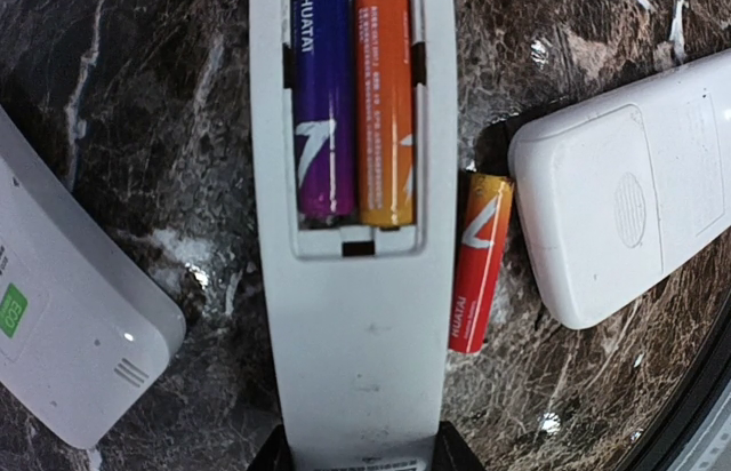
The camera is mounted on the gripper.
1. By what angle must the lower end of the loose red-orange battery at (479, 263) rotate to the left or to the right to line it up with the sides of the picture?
Turn it to the right by 8°
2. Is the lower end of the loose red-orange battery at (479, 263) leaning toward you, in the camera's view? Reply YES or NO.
NO
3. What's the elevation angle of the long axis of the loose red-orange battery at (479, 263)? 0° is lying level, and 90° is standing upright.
1°
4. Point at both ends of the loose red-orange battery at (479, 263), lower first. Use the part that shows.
(464, 353) and (490, 172)
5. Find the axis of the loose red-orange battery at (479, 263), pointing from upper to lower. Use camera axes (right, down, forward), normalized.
[-0.06, 0.97, 0.24]
